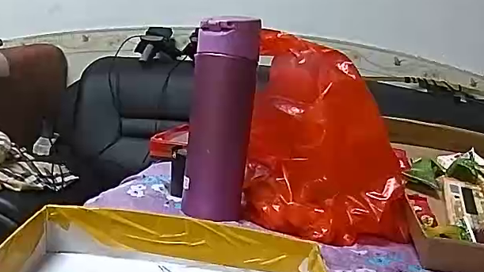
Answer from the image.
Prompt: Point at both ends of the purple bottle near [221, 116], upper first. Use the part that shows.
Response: [232, 15] and [207, 219]

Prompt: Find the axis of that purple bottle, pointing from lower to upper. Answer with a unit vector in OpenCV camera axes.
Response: (0.15, -0.99, -0.07)

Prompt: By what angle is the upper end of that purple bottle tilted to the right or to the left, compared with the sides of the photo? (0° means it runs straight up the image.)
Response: right by 7°

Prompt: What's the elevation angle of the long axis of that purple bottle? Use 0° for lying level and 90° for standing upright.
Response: 82°

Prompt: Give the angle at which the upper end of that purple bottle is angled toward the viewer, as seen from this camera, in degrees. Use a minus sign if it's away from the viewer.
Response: 2

